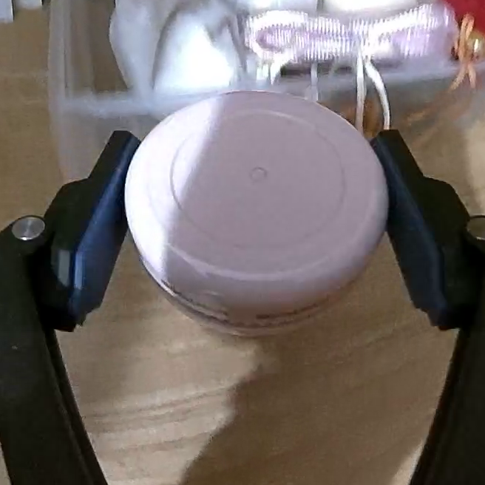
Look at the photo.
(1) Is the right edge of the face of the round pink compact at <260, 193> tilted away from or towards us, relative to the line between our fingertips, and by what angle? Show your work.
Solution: Normal (right, down, forward): [0.02, -0.39, -0.92]
Line between the fingertips: [1.00, 0.01, -0.02]
Result: Away from us by 2 degrees
